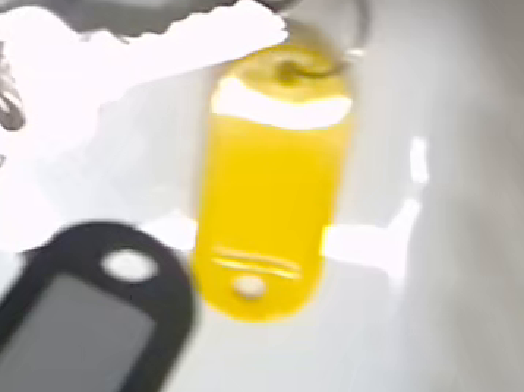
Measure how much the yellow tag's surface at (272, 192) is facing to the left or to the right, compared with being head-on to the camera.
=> to the right by 4°
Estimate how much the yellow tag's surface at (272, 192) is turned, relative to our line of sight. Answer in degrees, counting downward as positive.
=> 25
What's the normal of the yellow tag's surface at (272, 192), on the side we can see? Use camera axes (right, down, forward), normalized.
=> x=0.05, y=0.43, z=-0.90
